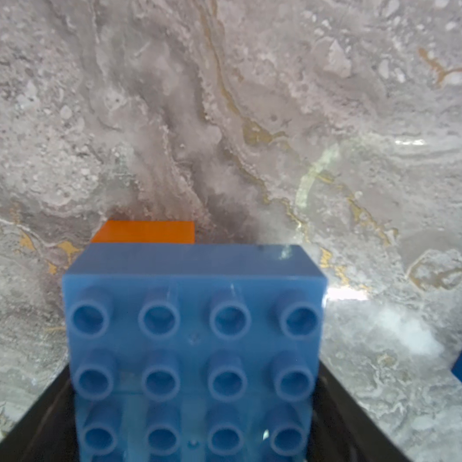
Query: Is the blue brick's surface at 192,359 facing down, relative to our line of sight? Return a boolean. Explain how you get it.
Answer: Normal (right, down, forward): [0.13, 0.30, -0.94]
Result: True
